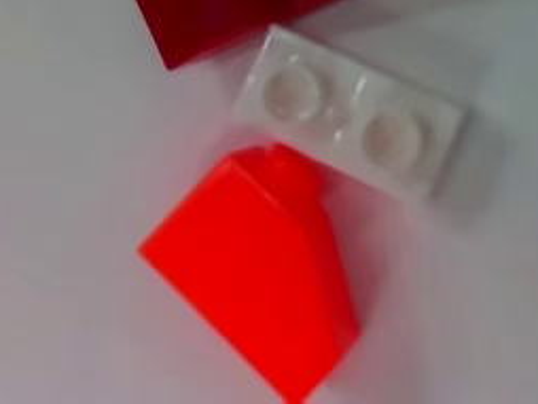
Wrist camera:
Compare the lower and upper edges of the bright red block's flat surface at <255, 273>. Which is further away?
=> lower
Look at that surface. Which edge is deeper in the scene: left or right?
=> left
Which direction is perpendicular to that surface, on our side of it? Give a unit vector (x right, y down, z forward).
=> (-0.20, 0.12, -0.97)
